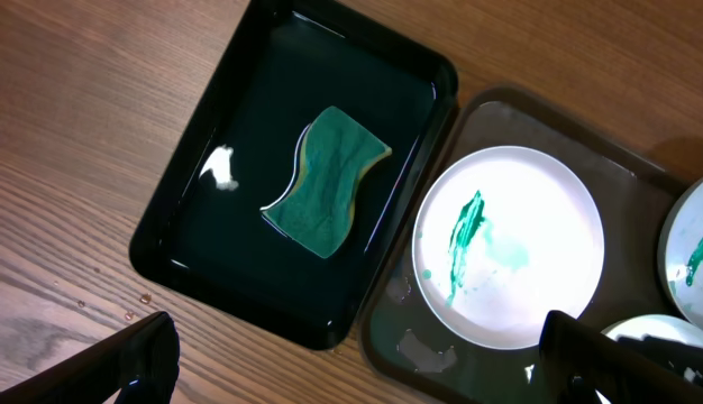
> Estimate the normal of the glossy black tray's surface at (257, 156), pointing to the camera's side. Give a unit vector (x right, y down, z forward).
[0.08, -0.03, -1.00]
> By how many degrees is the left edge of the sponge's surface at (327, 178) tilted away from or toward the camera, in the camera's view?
1° toward the camera
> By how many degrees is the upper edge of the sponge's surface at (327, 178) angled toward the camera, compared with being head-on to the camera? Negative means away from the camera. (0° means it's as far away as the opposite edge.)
-5
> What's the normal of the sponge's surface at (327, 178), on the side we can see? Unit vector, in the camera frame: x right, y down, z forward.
[0.08, -0.02, -1.00]
